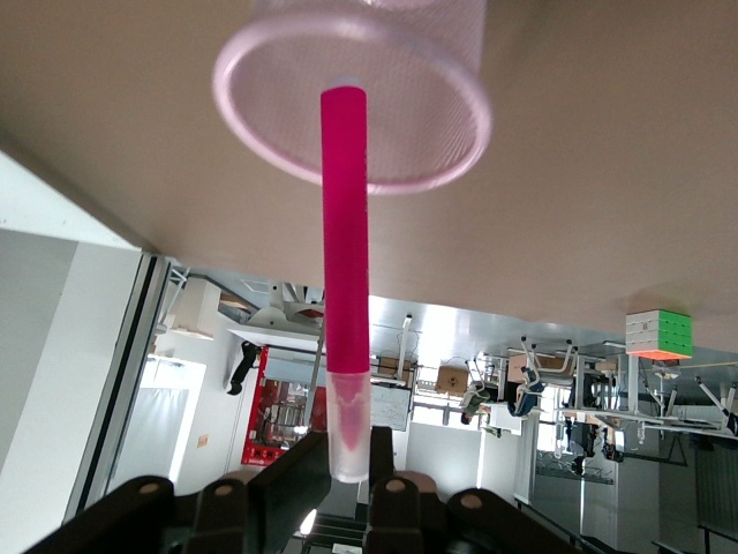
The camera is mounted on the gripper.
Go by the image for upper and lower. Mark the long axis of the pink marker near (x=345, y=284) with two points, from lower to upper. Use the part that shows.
(x=348, y=484) and (x=343, y=84)

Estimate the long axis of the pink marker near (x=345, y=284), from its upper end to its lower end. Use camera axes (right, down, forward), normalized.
x=0.01, y=1.00, z=0.00

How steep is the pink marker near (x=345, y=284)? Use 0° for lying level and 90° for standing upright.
72°

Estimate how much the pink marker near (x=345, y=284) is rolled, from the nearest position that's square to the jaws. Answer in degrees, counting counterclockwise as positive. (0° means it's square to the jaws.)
0

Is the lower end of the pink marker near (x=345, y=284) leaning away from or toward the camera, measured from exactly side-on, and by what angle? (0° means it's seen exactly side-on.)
away from the camera by 1°

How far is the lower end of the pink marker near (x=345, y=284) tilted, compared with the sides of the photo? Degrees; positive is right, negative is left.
1

